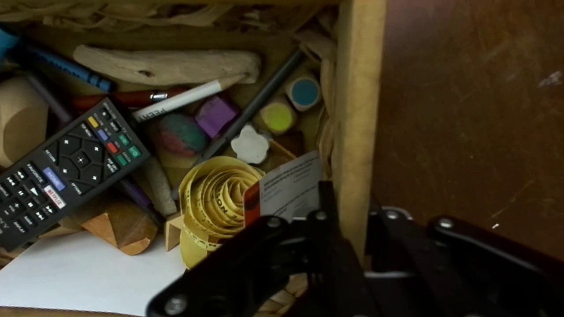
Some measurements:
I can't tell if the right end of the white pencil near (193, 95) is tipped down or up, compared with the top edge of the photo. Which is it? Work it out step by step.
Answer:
Ends: right (248, 74); left (134, 118)
Result: up
